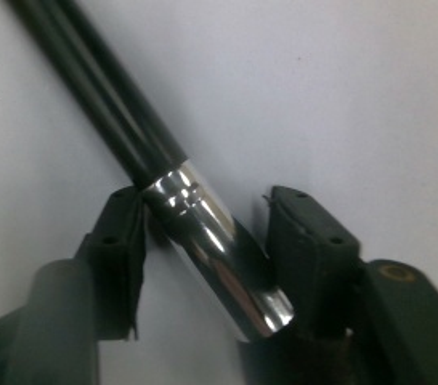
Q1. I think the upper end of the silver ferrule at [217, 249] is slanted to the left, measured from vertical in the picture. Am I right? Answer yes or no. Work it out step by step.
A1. Ends: upper [163, 176]; lower [277, 330]
Result: yes

